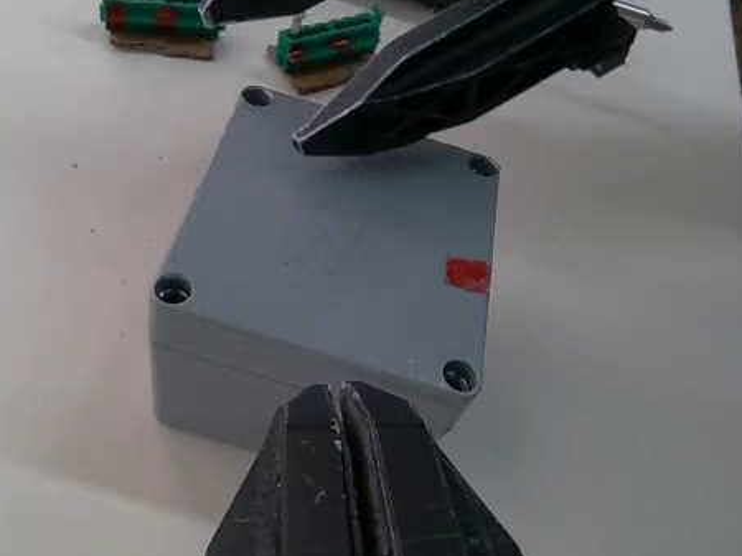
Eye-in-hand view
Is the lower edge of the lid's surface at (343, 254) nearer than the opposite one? yes
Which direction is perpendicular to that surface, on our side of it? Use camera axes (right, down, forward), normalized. [0.26, -0.58, -0.77]
